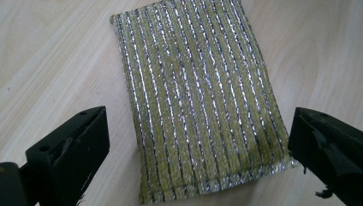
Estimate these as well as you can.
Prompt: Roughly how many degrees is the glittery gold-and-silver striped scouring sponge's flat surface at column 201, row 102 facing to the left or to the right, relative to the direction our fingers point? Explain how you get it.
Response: Normal (right, down, forward): x=-0.04, y=-0.23, z=-0.97
Fingers: x=0.00, y=-0.30, z=0.95
Result: to the left by 3°

